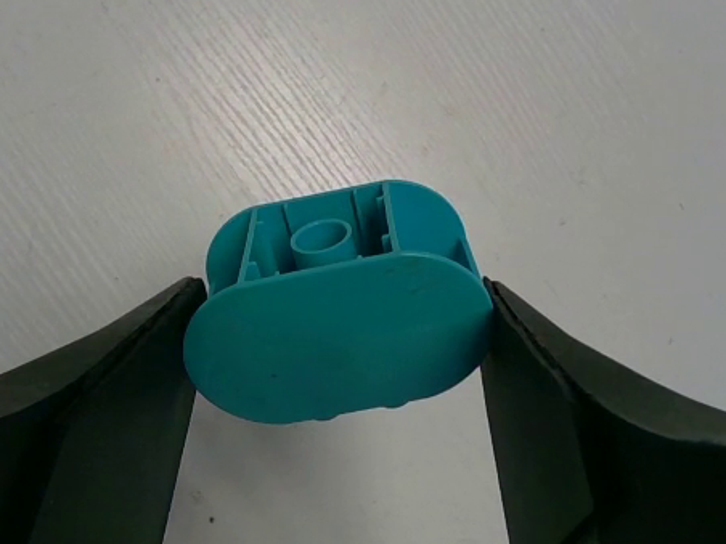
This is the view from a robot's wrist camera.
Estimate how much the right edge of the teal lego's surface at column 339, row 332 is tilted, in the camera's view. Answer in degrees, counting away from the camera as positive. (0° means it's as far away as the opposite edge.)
3

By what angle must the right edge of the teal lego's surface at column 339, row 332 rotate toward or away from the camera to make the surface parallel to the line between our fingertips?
turn it 5° toward the camera

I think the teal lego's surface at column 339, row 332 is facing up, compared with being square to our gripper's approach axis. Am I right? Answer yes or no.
yes

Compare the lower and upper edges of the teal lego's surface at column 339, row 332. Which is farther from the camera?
the lower edge

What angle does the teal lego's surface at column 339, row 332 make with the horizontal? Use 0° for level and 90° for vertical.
37°

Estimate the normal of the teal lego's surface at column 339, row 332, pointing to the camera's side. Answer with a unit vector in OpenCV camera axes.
[0.08, 0.57, -0.82]

